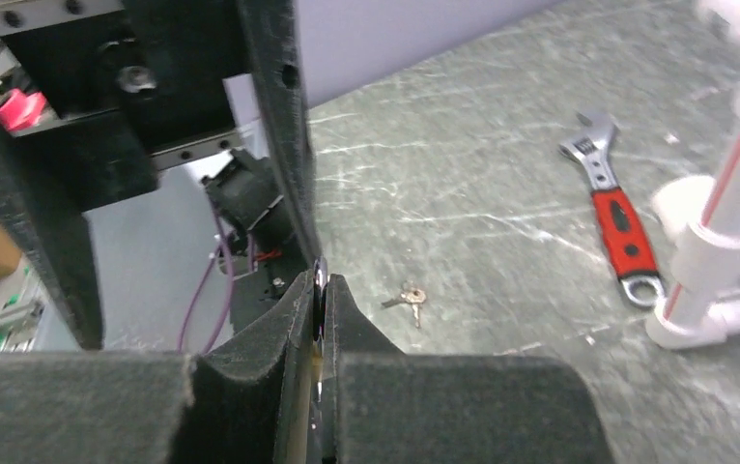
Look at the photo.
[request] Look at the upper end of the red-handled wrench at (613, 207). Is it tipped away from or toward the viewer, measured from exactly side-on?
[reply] Away.
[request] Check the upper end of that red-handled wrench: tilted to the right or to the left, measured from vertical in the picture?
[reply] Left.
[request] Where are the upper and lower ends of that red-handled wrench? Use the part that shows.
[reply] (580, 112) and (648, 308)
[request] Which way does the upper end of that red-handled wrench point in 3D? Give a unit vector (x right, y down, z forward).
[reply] [0.05, -0.82, 0.56]
